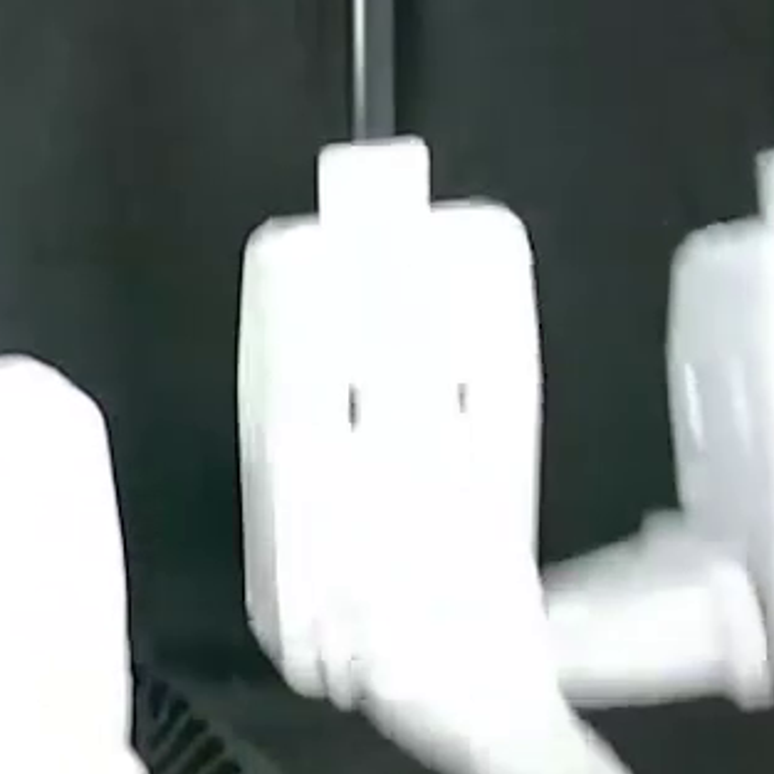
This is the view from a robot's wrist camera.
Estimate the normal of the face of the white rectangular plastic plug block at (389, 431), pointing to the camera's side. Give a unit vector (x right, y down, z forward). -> x=0.22, y=0.16, z=-0.96
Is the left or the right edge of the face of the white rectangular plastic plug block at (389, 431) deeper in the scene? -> right
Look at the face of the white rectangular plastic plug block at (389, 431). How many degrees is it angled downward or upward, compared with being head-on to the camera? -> down by 12°
